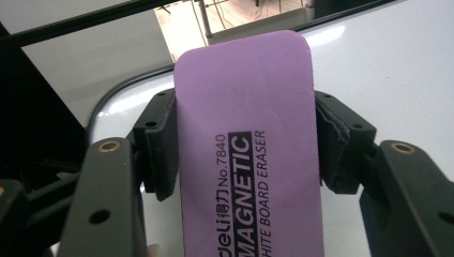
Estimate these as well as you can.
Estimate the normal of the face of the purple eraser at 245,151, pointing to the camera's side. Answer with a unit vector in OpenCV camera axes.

(-0.19, -0.02, -0.98)

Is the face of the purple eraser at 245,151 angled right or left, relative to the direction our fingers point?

left

